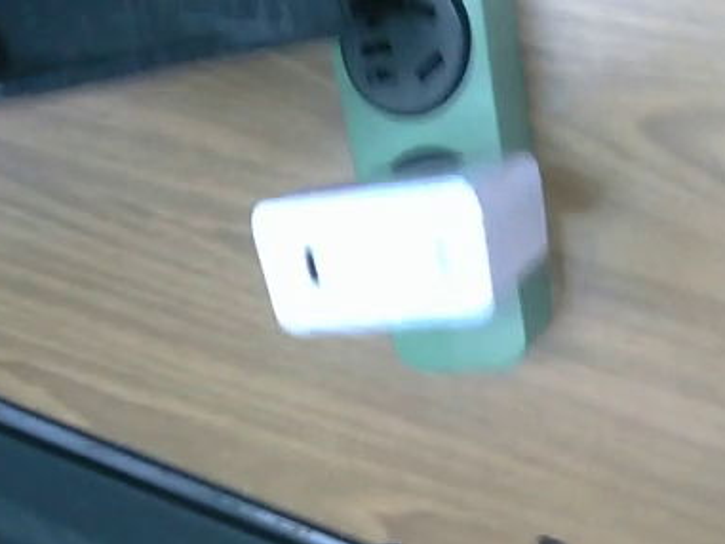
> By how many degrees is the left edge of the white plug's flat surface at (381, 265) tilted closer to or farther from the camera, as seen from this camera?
23 degrees farther from the camera
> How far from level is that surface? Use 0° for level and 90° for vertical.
1 degree
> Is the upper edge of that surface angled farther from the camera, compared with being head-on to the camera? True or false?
false
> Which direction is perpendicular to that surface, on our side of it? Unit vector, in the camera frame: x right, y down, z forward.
[-0.41, 0.21, -0.89]
